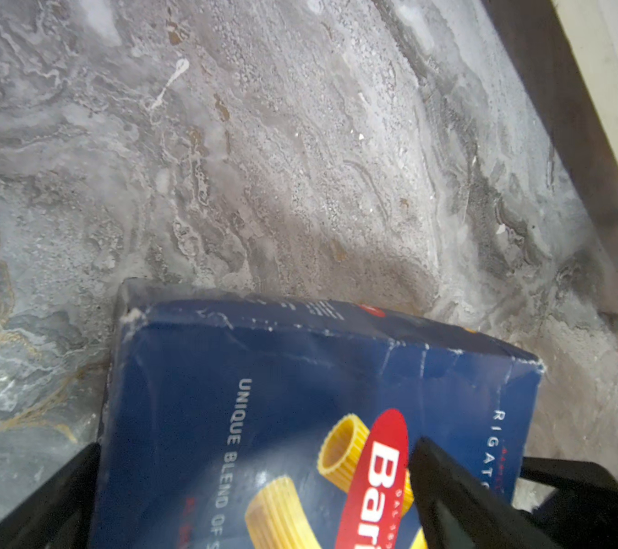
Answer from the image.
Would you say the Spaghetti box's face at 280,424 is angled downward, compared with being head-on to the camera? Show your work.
Normal (right, down, forward): x=0.54, y=0.08, z=-0.84
Result: yes
